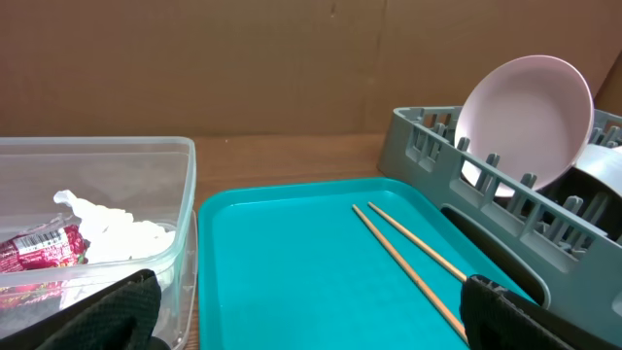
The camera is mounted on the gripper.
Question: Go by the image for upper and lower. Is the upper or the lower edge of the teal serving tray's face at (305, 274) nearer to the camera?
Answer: The lower edge

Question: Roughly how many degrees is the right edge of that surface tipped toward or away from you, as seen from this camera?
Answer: Away from me by 6 degrees

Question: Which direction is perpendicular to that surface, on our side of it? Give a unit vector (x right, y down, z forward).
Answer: [0.09, -0.86, -0.50]

